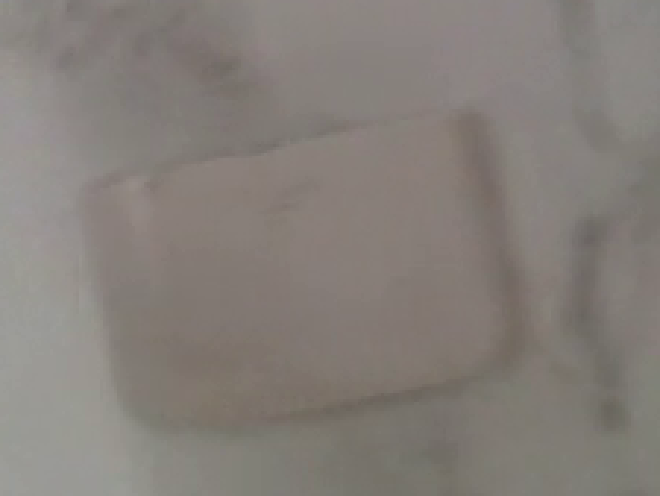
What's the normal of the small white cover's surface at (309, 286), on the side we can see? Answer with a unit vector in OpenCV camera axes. (0.02, 0.10, -0.99)
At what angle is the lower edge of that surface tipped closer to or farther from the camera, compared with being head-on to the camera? 8° farther from the camera
